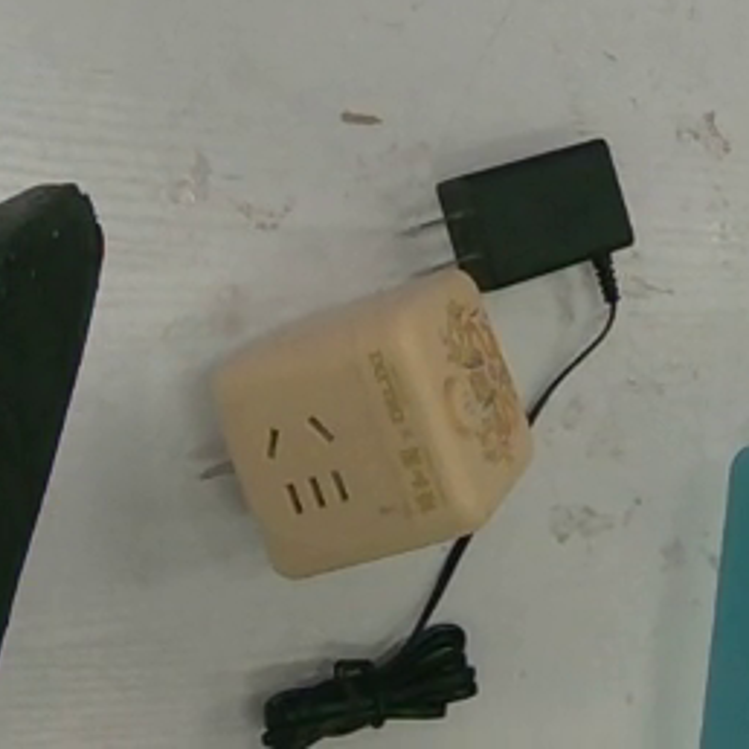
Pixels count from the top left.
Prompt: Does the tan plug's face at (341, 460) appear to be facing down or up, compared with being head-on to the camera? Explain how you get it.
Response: Normal (right, down, forward): [-0.36, 0.28, -0.89]
Result: Down.

